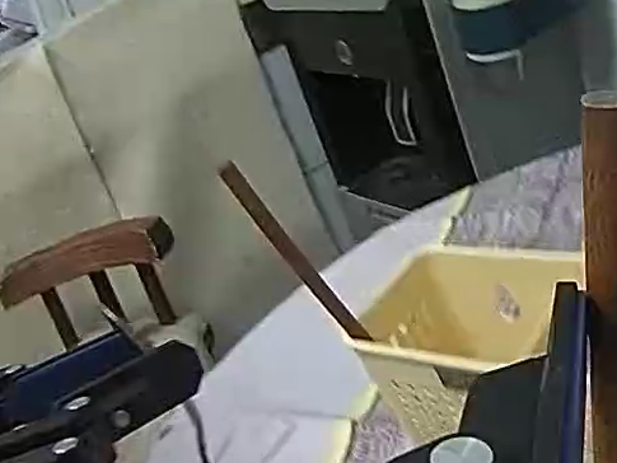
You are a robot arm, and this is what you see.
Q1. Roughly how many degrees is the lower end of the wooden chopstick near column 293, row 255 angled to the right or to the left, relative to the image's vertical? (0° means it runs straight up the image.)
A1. 39 deg right

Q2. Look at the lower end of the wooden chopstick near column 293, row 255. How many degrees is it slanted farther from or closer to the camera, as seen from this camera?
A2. 15 deg farther

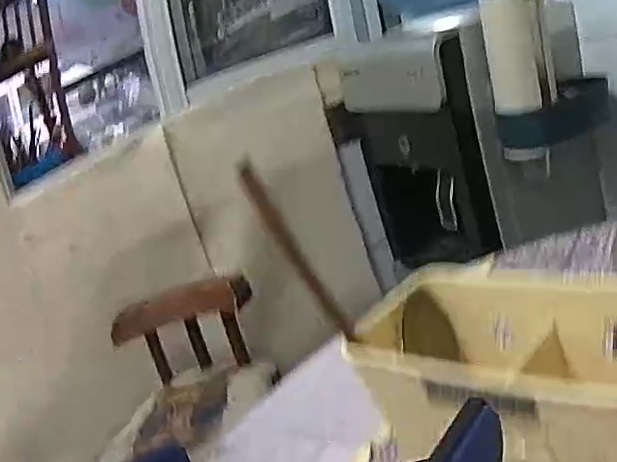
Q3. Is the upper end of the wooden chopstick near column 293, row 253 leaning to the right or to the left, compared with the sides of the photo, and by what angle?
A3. 33 deg left

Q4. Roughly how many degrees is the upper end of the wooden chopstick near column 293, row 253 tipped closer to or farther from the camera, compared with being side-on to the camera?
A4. 5 deg closer

